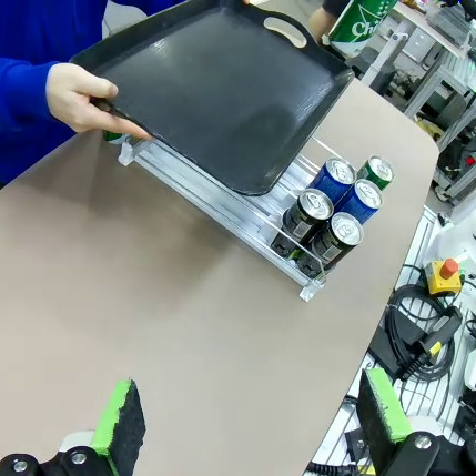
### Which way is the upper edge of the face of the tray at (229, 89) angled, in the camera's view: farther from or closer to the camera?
farther

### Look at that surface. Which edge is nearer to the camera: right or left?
left

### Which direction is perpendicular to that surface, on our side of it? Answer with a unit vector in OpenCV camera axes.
x=0.33, y=-0.45, z=-0.83

